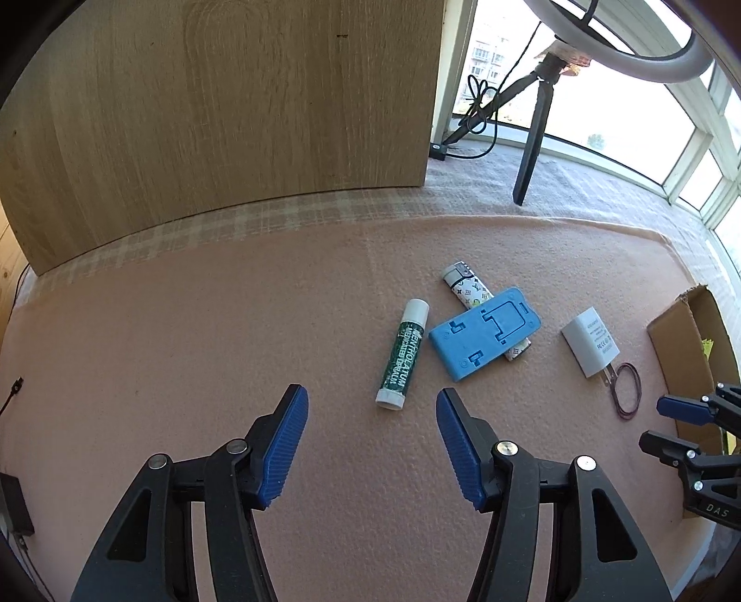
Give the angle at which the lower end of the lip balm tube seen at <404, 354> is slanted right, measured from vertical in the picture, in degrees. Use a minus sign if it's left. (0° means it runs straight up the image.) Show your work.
Ends: lower <387, 408>; upper <420, 299>
Result: -17
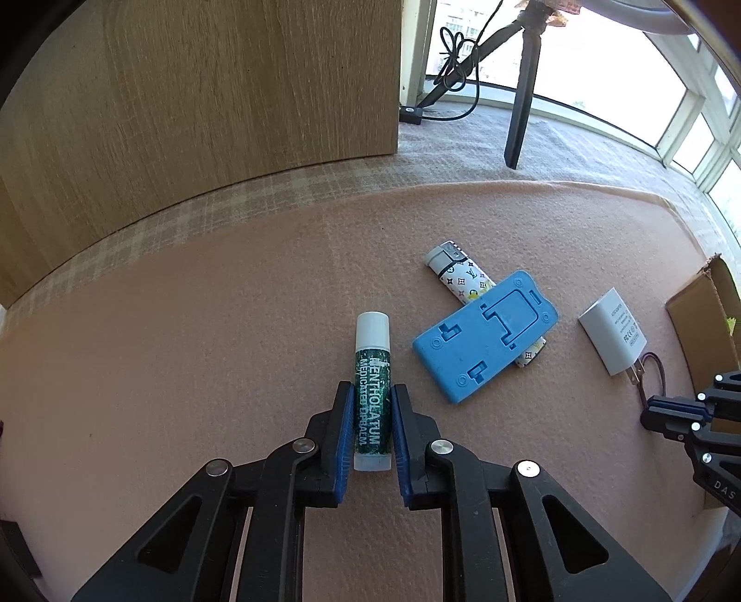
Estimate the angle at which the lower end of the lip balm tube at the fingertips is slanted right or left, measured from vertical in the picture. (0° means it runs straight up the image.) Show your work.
Ends: lower <372, 471>; upper <372, 311>
Result: 0 degrees
